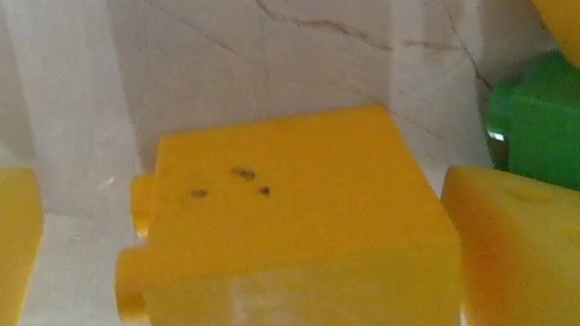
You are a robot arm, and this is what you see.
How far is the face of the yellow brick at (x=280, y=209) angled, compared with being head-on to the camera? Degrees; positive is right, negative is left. -6
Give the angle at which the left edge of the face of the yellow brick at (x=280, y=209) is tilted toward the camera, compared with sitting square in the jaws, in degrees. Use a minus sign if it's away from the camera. -6
